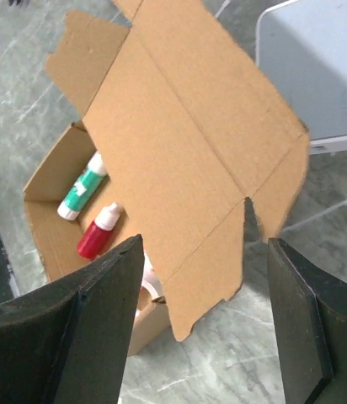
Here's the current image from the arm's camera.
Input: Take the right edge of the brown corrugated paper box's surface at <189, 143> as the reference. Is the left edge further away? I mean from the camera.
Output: yes
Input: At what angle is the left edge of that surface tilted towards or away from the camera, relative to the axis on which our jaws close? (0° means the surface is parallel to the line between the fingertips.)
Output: away by 41°
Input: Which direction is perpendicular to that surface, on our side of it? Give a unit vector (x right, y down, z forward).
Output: [-0.75, -0.05, -0.66]
